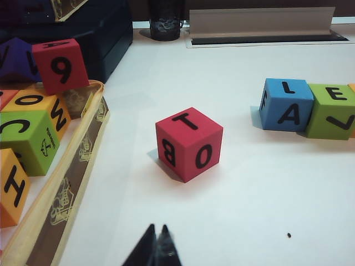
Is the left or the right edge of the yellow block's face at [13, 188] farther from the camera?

right

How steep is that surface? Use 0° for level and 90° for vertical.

88 deg

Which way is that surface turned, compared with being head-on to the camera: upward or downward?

up

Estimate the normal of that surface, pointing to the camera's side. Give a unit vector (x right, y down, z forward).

x=0.99, y=-0.10, z=0.14

